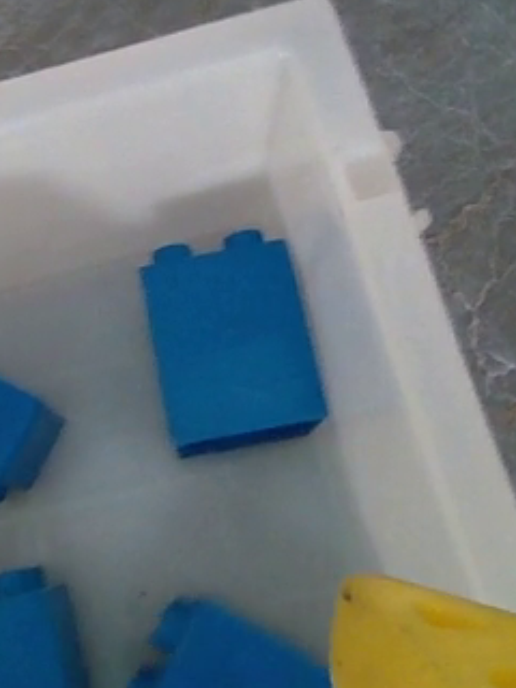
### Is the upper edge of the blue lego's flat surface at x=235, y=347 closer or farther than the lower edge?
Farther

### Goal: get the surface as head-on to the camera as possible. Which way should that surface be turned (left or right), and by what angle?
Turn it 1° left

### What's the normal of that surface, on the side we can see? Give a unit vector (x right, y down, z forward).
[0.04, -0.22, -0.98]

